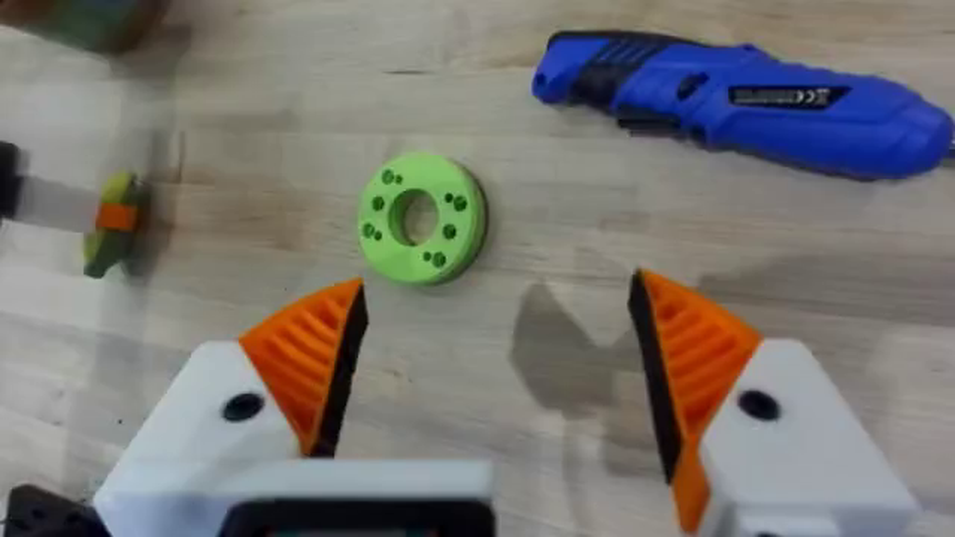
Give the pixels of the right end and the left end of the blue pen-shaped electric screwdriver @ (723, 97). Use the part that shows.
(950, 154) and (540, 51)
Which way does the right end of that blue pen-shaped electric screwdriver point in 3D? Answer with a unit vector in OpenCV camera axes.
(0.84, 0.37, -0.39)
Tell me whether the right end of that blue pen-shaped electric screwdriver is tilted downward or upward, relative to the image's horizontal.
Downward.
